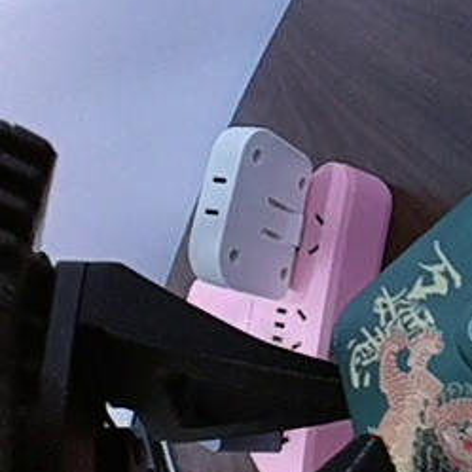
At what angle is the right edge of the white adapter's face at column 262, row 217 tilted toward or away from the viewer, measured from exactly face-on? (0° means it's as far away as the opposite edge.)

away by 52°

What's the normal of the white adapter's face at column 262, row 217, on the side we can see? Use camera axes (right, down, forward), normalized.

[0.76, 0.11, -0.64]

